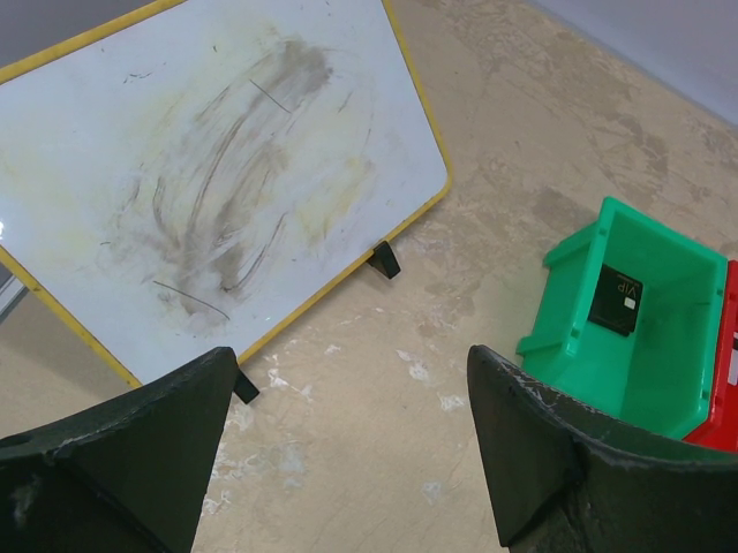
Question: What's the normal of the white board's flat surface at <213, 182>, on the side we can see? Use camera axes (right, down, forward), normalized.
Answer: x=0.56, y=0.20, z=-0.81

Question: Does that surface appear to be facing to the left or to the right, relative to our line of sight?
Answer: to the right

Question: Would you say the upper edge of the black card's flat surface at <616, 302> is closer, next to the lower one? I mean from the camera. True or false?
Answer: false

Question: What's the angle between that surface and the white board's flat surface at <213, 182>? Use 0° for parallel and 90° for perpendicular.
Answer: 35°

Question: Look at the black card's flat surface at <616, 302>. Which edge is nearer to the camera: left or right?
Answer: the left edge

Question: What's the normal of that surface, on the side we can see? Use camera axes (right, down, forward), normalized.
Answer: x=0.19, y=-0.25, z=-0.95

